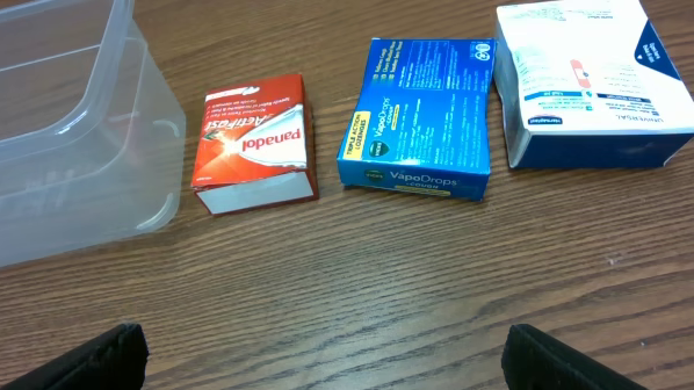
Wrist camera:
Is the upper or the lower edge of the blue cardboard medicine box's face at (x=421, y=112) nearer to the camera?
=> lower
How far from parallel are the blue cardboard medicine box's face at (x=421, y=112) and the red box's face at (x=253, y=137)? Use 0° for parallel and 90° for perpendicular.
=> 1 deg
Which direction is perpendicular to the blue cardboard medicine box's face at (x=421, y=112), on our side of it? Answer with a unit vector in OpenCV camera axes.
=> x=-0.11, y=-0.55, z=-0.83
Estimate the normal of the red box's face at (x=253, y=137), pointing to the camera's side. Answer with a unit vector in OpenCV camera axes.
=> x=-0.10, y=-0.56, z=-0.82
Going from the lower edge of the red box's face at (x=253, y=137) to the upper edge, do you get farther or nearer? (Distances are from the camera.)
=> farther
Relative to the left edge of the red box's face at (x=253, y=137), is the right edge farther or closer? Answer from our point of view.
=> closer
